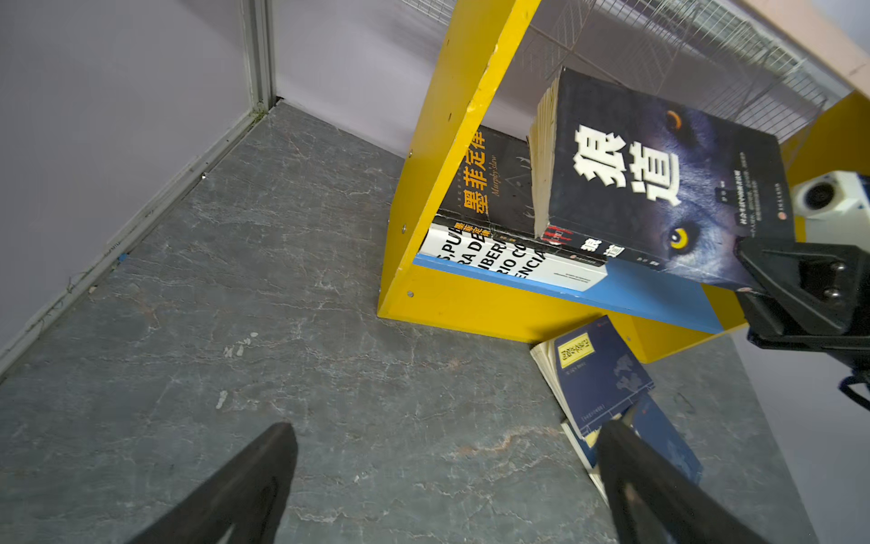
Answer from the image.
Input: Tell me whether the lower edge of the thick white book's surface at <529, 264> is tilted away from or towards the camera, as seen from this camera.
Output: Away
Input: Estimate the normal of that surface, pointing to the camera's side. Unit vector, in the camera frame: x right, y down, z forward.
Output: x=0.01, y=0.82, z=-0.57
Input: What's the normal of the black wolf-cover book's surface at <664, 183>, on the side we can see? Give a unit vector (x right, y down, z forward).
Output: x=0.16, y=-0.28, z=-0.95
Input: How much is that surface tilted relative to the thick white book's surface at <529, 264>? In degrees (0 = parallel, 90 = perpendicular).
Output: 72°
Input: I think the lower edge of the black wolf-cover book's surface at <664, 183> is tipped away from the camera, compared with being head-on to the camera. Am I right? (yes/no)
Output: No
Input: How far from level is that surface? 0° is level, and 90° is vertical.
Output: 20°
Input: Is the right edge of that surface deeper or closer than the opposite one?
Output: Deeper
